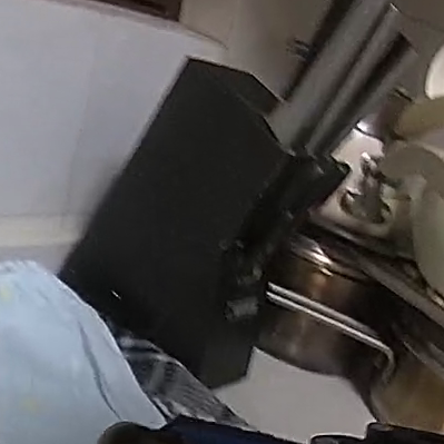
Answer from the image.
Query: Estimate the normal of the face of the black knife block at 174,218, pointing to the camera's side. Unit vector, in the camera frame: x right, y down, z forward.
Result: (-0.56, 0.04, -0.83)
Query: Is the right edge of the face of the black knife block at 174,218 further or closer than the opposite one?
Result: Closer.
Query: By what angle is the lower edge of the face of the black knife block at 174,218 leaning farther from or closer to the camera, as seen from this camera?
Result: Farther from the camera by 3°.
